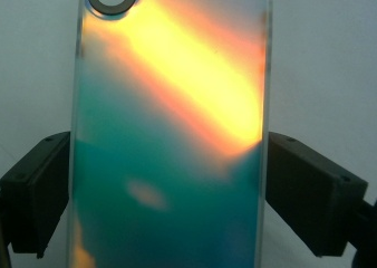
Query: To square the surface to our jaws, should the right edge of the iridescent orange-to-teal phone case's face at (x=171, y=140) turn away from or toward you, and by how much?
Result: turn it away from me by 3°
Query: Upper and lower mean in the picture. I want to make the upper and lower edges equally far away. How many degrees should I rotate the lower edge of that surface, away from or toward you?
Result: turn it toward me by 3°
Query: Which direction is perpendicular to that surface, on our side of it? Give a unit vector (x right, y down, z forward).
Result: x=0.14, y=0.03, z=-0.99
